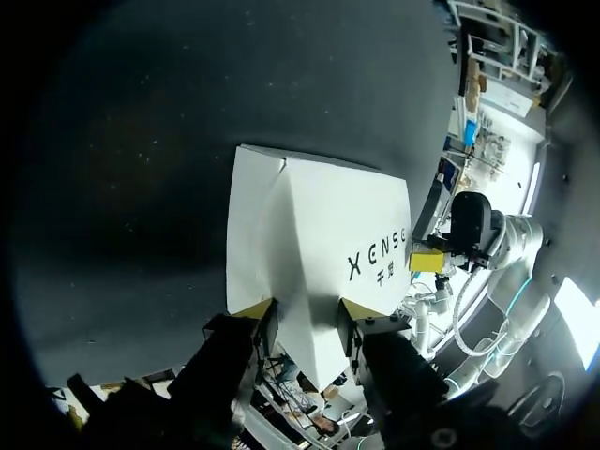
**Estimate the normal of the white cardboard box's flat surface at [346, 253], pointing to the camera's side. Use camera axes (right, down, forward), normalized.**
x=0.69, y=0.01, z=-0.73

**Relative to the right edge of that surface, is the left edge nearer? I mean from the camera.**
yes

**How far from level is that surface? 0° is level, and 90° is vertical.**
25 degrees

